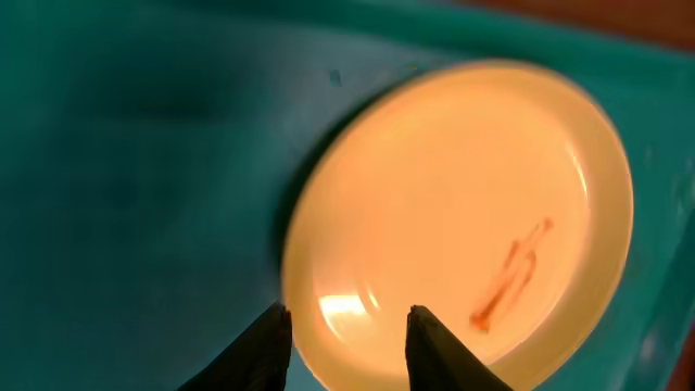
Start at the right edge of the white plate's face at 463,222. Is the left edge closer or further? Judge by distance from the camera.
Closer.
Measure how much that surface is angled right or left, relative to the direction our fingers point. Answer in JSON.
{"direction": "right", "degrees": 15}
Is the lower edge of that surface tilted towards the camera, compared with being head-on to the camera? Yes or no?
No.
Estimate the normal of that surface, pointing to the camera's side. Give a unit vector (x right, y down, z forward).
[0.25, 0.25, -0.94]
